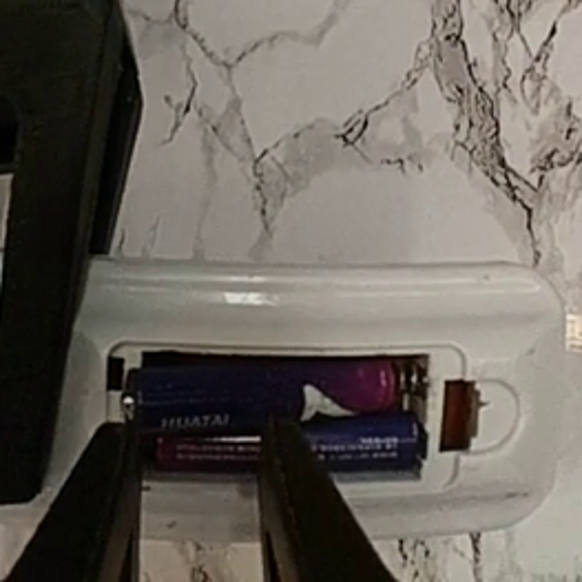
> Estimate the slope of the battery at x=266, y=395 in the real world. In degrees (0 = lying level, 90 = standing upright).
26 degrees
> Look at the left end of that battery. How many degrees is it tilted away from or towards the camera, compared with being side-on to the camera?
Towards by 6 degrees
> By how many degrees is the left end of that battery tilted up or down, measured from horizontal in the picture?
Down by 5 degrees
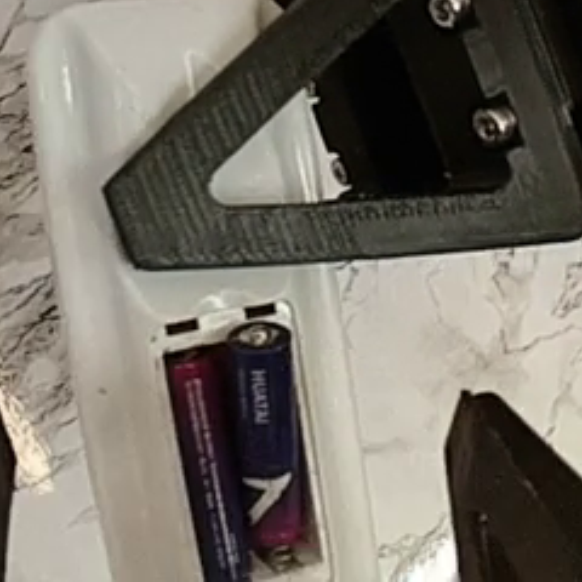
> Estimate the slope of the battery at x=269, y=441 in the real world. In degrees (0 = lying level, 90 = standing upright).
26 degrees
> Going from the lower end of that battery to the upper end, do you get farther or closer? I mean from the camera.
Closer
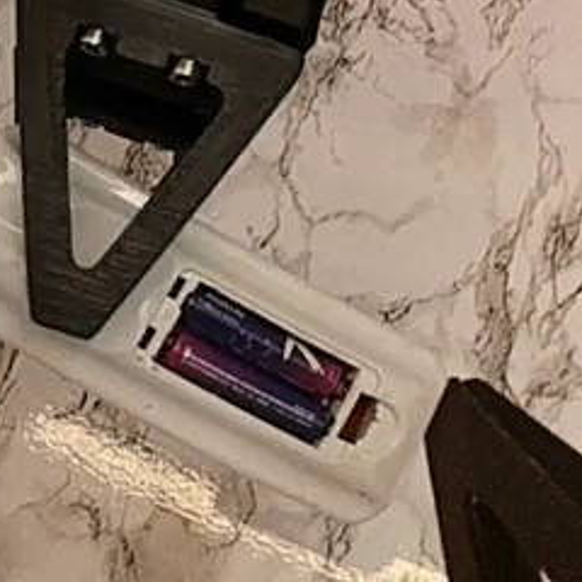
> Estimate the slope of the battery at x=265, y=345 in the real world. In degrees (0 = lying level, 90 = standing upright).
32 degrees
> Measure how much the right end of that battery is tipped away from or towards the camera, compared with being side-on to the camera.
Away by 15 degrees
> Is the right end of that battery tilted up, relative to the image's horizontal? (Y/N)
N
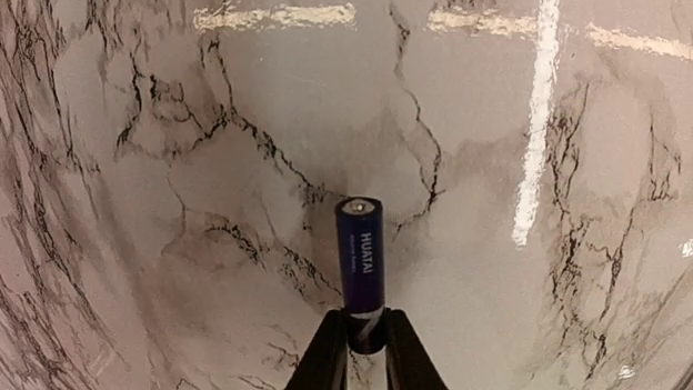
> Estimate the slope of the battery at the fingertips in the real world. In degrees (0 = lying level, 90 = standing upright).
13 degrees
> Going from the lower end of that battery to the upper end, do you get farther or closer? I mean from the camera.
Closer
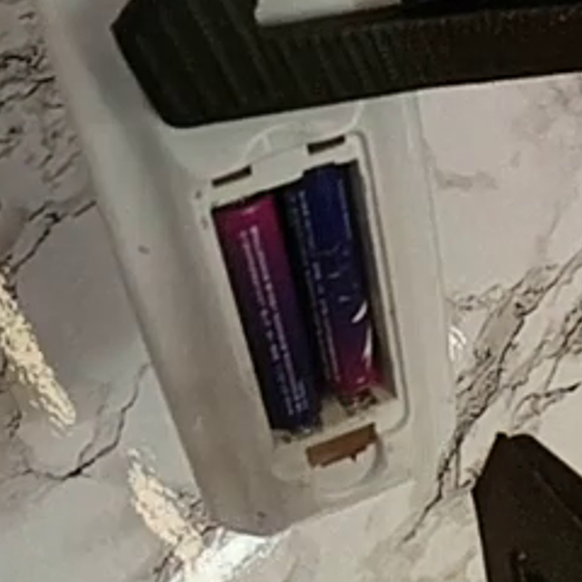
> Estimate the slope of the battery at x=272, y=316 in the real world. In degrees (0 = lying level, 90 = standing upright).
31 degrees
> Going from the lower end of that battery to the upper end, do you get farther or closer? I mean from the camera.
Closer
